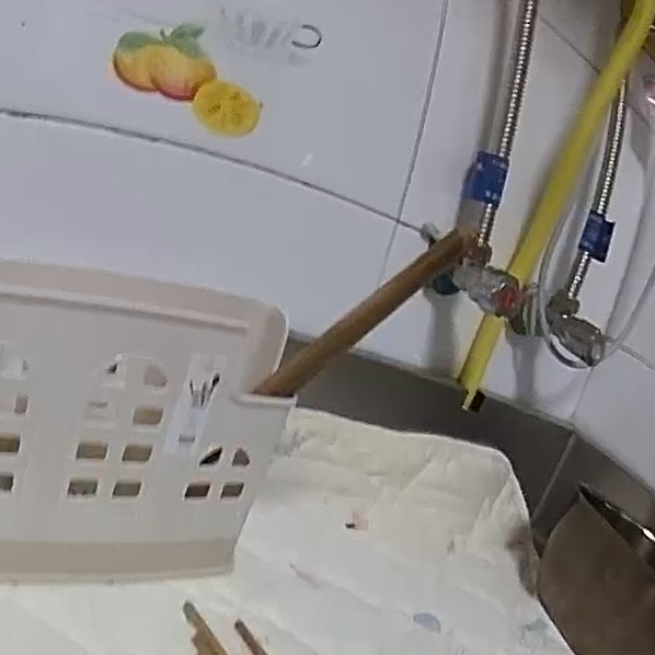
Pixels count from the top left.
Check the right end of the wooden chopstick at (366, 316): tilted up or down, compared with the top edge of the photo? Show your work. Ends: right (469, 232); left (261, 402)
Result: up
